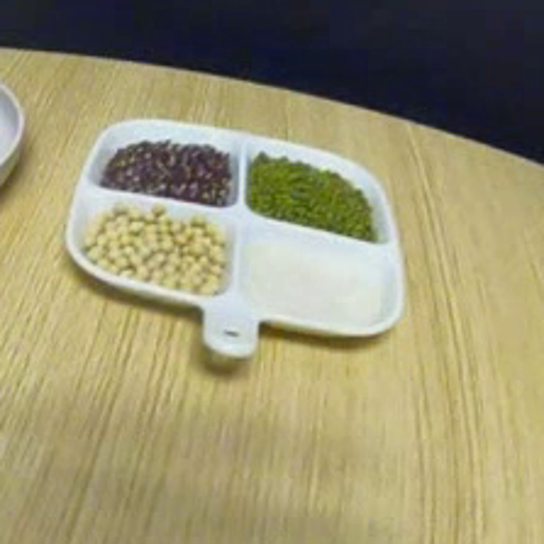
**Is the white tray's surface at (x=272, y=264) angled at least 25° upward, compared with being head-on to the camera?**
Yes

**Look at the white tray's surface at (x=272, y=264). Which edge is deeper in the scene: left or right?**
The right edge

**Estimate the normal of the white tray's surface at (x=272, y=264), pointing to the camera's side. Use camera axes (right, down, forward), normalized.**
[0.19, -0.74, -0.65]

